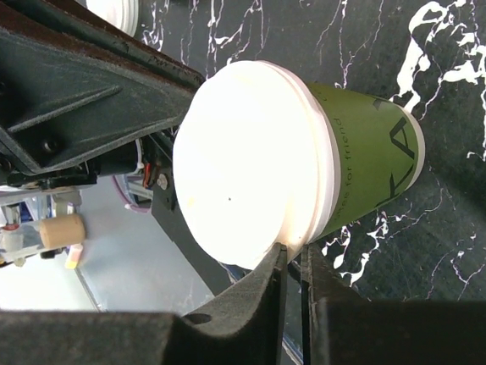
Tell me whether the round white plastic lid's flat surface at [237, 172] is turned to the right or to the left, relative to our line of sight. To the left.
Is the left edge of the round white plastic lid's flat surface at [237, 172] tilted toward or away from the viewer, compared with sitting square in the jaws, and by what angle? Away from the viewer by 37 degrees.
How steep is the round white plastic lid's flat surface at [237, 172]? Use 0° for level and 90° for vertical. 7 degrees.
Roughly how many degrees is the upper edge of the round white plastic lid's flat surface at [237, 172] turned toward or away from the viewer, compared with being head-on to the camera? Toward the viewer by 7 degrees.
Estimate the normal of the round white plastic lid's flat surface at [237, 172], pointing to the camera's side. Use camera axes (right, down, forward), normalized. [-0.73, 0.10, -0.67]
